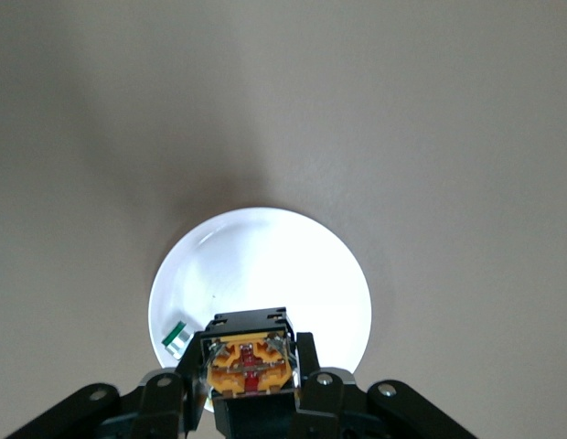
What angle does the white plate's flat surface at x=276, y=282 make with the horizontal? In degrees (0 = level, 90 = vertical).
1°

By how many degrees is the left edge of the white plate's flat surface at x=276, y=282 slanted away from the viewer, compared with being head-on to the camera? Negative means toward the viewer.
-1

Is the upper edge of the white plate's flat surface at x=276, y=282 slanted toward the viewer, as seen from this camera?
Yes

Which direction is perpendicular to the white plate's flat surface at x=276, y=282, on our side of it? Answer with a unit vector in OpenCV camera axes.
[0.03, 0.11, -0.99]

